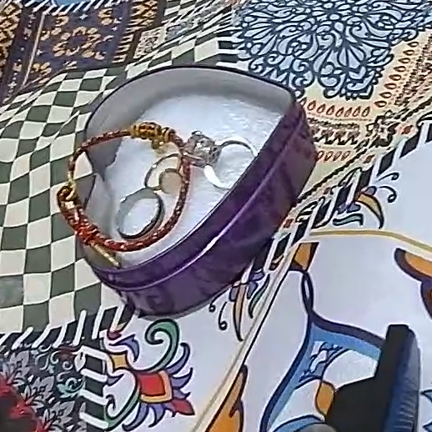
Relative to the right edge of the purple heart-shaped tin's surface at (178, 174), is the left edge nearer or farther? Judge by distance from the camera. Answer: Farther.
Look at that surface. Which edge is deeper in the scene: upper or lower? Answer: Upper.
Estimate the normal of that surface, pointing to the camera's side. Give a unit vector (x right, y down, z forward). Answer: (-0.40, -0.54, -0.74)
